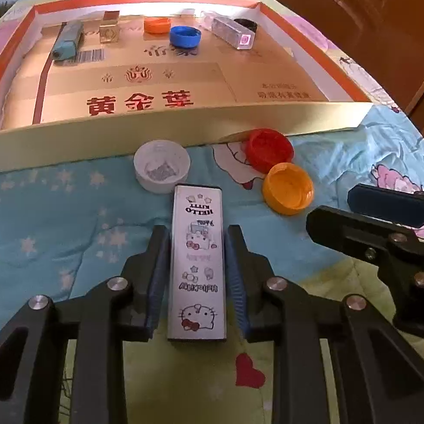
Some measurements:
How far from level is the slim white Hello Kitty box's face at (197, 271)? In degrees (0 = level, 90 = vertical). 2°
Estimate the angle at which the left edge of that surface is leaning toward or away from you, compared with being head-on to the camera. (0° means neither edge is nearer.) 8° toward
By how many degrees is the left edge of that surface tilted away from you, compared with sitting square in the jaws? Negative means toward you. -7
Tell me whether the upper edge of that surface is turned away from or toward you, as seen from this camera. away
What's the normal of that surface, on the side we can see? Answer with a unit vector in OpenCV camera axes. (0.17, -0.46, -0.87)
